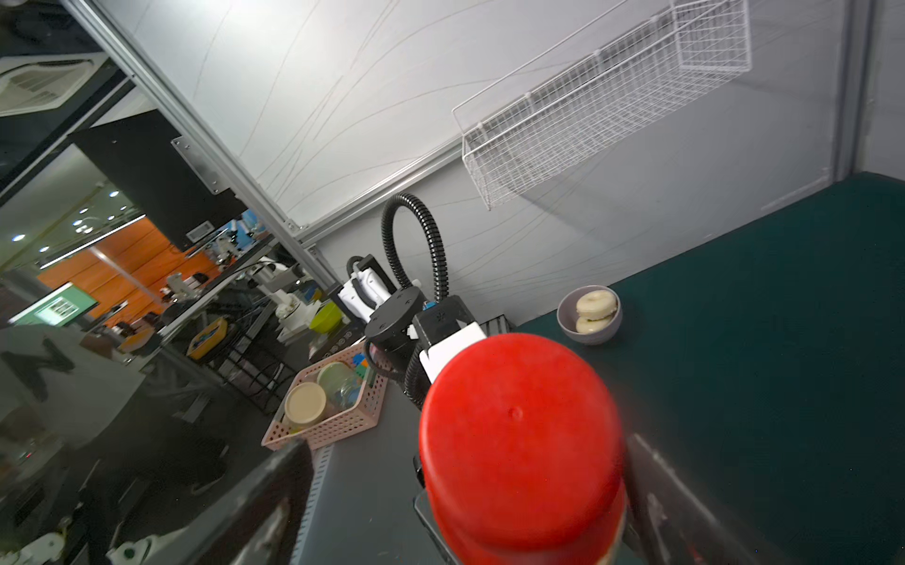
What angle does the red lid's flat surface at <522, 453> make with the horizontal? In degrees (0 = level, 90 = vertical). 22 deg
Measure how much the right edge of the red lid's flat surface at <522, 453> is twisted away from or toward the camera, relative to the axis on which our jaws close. 10 deg toward the camera
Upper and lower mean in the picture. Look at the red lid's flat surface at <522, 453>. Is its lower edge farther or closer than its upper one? closer
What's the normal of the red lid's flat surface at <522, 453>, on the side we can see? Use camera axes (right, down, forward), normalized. (-0.19, -0.65, -0.74)
